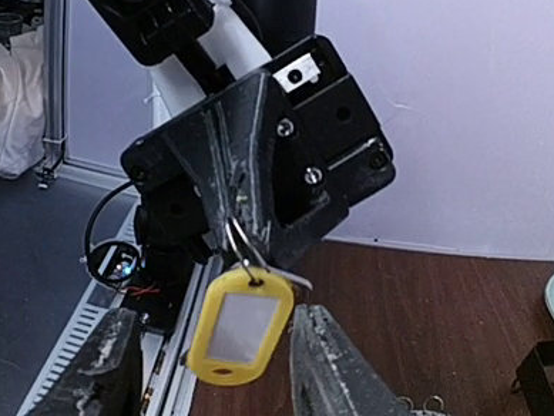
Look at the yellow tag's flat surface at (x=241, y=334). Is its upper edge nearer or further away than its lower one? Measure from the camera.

Nearer

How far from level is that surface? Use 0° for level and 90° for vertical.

76°

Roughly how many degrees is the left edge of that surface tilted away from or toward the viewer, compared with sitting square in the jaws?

Away by 3°

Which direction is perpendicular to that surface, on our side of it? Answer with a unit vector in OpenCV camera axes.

(0.08, 0.37, -0.93)

